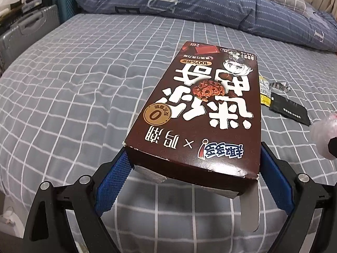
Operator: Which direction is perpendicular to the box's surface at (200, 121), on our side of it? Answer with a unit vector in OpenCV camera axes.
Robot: x=-0.07, y=-0.55, z=-0.83
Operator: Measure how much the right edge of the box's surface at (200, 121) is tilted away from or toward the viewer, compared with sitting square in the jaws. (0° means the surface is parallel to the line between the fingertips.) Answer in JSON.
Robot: {"direction": "away", "degrees": 2}
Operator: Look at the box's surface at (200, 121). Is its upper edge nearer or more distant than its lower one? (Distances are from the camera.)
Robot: More distant.
